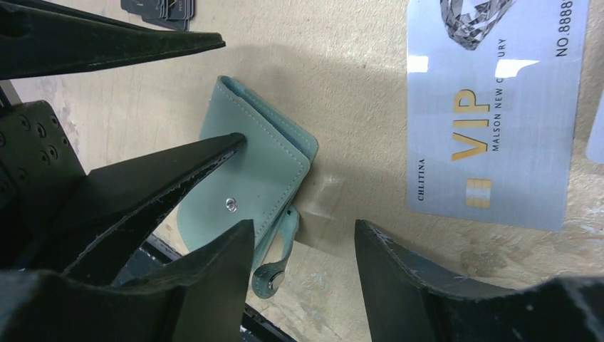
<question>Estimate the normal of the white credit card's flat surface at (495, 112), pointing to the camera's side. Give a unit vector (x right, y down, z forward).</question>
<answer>(-0.60, 0.19, -0.78)</answer>
